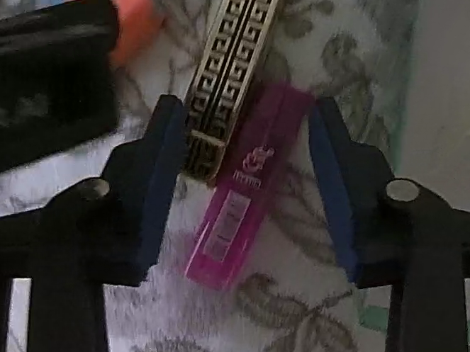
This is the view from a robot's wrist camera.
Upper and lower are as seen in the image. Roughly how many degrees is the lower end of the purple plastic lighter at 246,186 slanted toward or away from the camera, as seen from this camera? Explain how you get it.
Ends: lower 201,284; upper 287,85
Axis, upper to lower (right, down, forward): (-0.38, 0.92, 0.12)
Result: 8 degrees away
